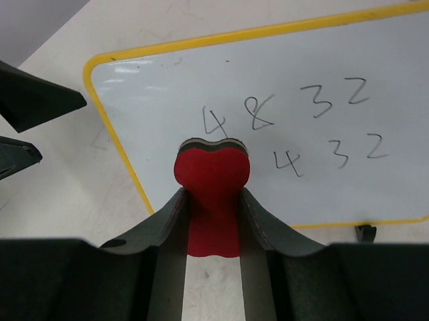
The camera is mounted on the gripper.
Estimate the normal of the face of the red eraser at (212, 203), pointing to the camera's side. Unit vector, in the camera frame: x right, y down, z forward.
[0.00, 0.43, -0.90]
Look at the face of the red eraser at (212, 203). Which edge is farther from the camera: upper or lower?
The lower edge
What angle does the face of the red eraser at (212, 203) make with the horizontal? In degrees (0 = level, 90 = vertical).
45 degrees
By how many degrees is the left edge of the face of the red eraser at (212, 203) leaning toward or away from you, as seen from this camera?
Away from me by 1 degree
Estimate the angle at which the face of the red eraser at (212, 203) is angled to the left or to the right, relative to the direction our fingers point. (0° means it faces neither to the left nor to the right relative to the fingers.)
0 degrees
